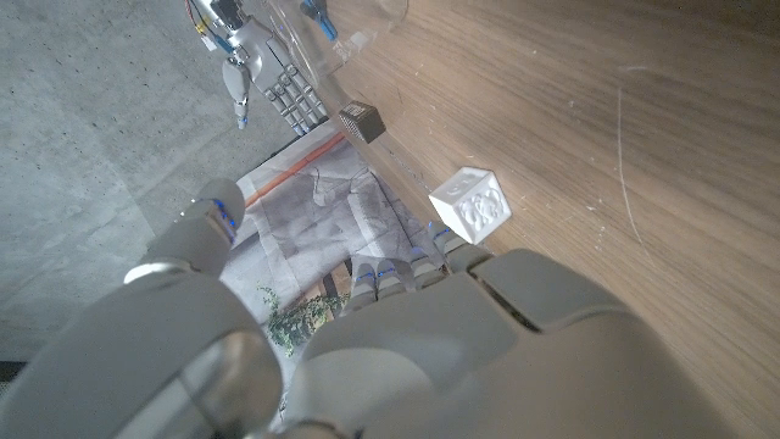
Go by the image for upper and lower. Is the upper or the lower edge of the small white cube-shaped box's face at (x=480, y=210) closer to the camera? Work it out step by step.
Normal (right, down, forward): x=0.27, y=0.23, z=-0.94
Result: upper
